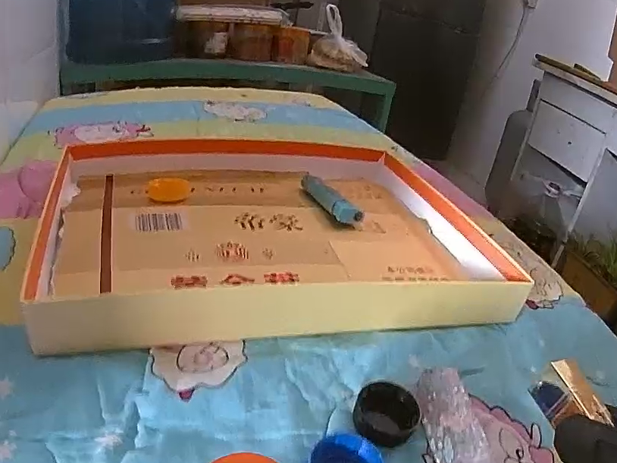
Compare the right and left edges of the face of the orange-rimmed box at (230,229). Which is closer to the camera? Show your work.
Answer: Normal (right, down, forward): x=0.20, y=-0.87, z=-0.45
Result: left
